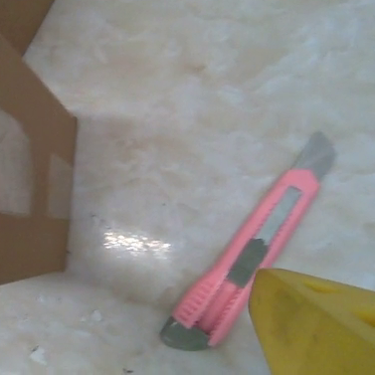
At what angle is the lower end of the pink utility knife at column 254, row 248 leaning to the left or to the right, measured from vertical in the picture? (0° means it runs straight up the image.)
left by 35°
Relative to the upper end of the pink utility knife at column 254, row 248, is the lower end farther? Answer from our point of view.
nope
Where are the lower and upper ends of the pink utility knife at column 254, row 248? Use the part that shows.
column 178, row 355 and column 331, row 138
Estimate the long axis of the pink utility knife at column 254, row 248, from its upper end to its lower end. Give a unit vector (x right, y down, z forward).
(-0.57, 0.80, -0.20)
